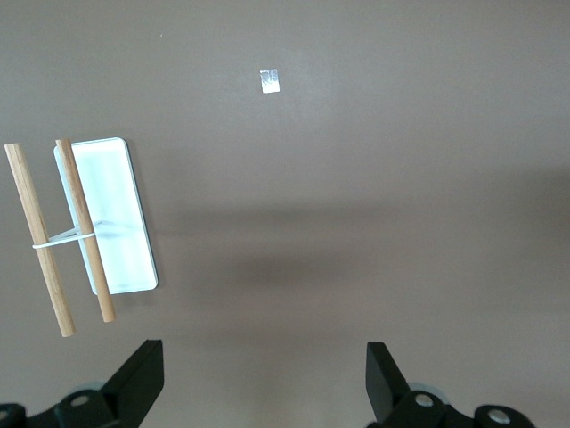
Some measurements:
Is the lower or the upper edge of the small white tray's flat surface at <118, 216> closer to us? Upper
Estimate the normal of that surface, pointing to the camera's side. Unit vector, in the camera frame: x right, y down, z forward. x=-0.02, y=0.22, z=-0.98
